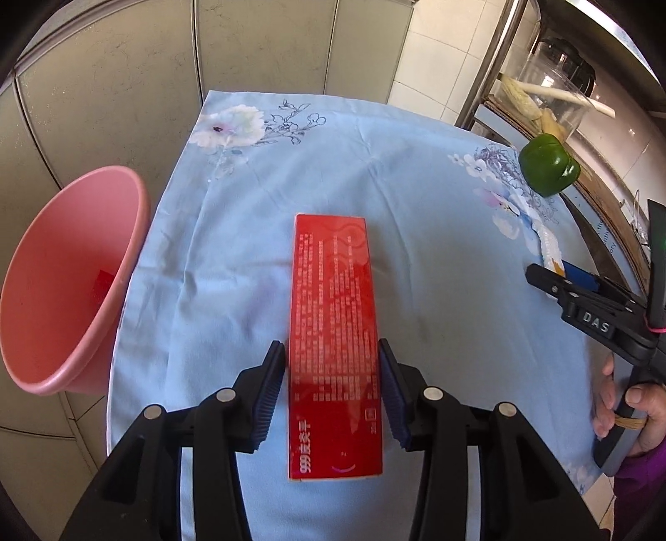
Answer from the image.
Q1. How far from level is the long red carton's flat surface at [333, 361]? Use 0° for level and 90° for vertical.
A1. 1°.

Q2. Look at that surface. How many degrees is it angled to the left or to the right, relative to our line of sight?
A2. Right by 8°.

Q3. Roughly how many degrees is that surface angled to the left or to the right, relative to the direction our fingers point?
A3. Right by 9°.

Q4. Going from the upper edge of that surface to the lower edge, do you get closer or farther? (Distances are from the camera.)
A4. Closer.

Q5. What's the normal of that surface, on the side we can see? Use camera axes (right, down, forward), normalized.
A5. x=0.13, y=-0.51, z=-0.85

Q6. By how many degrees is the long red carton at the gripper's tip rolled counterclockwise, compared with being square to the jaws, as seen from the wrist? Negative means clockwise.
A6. 2

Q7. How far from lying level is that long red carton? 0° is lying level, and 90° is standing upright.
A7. 1°.

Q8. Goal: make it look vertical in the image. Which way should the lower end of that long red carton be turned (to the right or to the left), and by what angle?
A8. Turn it left by 2°.

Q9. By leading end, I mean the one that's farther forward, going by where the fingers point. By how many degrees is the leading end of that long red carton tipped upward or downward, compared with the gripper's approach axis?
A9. Up by 47°.

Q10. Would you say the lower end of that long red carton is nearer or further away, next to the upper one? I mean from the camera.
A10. Nearer.

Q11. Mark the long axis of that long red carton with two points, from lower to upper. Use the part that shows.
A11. [338, 480] and [329, 213]

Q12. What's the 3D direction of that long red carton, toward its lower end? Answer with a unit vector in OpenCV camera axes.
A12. x=0.03, y=0.86, z=-0.51

